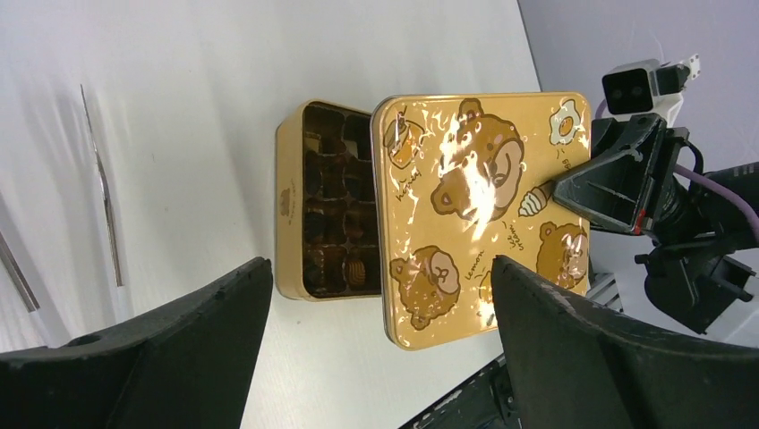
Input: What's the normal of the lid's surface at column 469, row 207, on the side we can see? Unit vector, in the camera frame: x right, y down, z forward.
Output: [0.33, 0.10, -0.94]
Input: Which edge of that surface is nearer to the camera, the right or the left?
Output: the left edge
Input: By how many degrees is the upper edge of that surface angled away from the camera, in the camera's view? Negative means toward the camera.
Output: -5
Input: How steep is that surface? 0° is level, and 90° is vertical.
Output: 21 degrees
